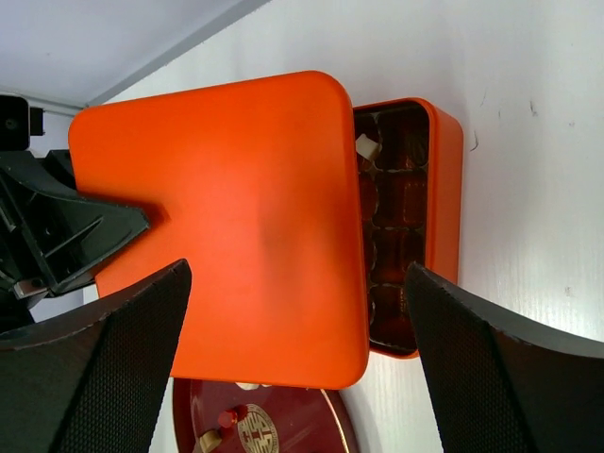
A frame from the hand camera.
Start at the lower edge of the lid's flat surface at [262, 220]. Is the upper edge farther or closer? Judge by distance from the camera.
Closer.

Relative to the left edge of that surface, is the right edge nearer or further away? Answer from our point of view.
Nearer.

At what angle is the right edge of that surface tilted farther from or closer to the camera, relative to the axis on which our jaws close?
16° closer.

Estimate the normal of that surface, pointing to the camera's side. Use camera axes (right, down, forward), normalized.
x=-0.28, y=0.18, z=-0.94

